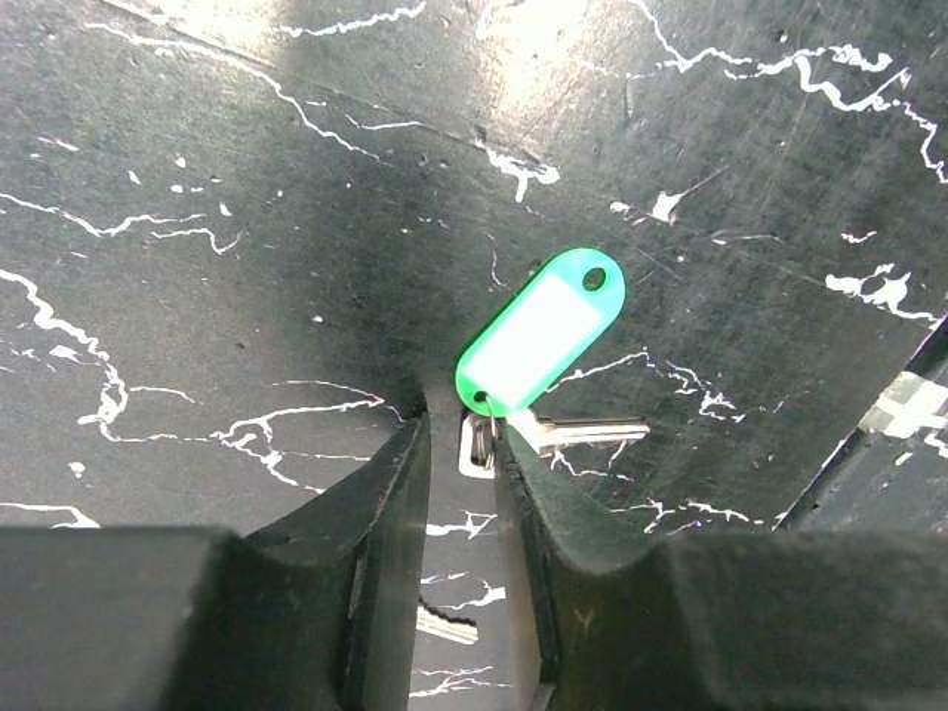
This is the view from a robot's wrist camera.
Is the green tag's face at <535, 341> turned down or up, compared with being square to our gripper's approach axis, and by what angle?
22 degrees up
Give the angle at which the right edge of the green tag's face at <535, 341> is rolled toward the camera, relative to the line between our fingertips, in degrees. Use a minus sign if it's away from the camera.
-9
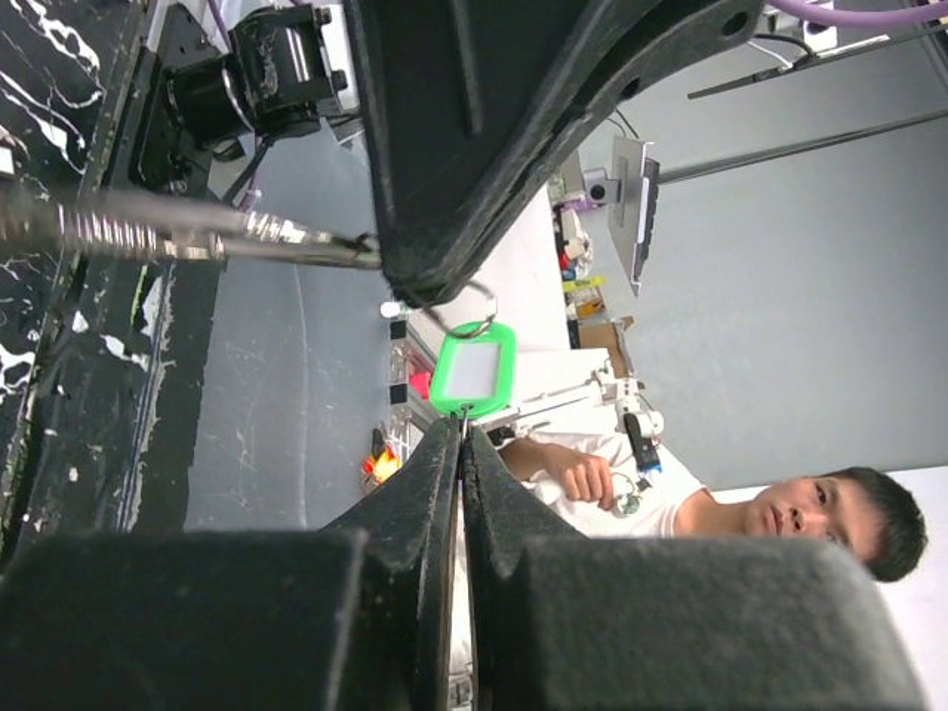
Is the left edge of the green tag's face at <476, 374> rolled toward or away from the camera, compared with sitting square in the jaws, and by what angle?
1 degree away from the camera
